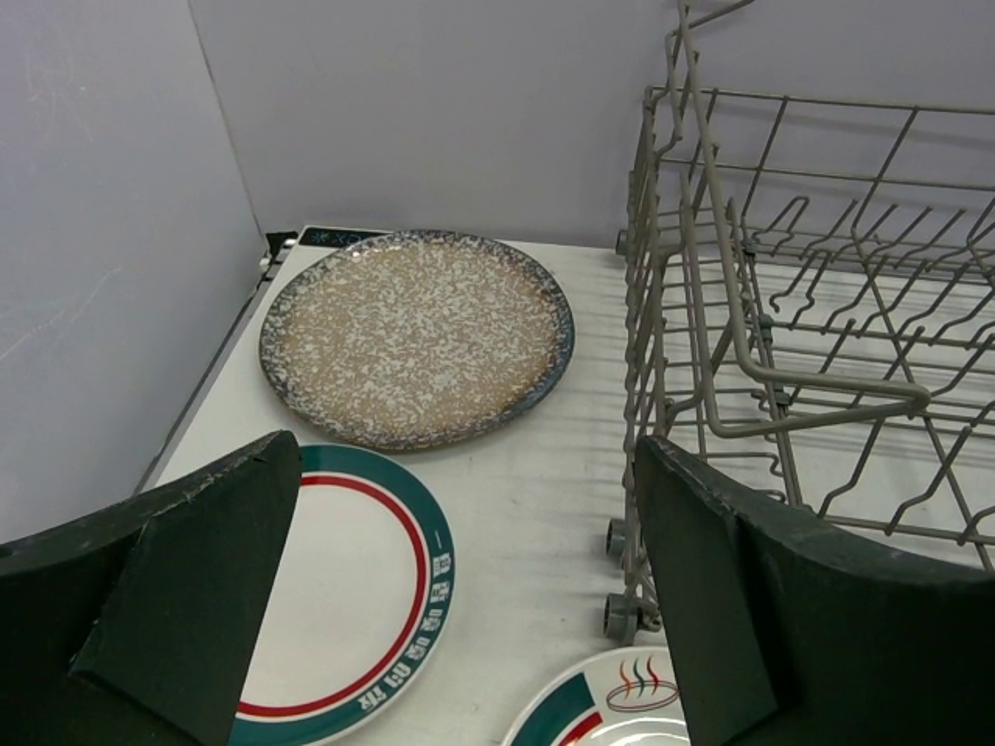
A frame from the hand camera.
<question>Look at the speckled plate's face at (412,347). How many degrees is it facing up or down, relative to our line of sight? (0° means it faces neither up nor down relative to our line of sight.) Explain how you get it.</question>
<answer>Normal (right, down, forward): (0.02, -0.68, -0.73)
Result: up by 46 degrees</answer>
